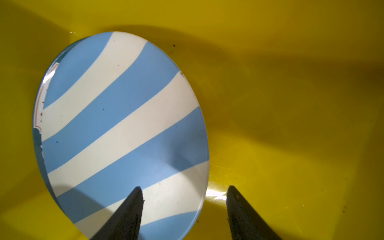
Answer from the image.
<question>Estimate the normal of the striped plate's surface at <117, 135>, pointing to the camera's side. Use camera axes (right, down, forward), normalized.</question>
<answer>[-0.20, 0.11, -0.97]</answer>
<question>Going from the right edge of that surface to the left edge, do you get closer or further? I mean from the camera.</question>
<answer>further</answer>
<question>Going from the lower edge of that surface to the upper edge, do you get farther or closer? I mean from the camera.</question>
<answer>closer</answer>
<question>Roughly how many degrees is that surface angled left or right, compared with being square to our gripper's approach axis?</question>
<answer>16 degrees left</answer>
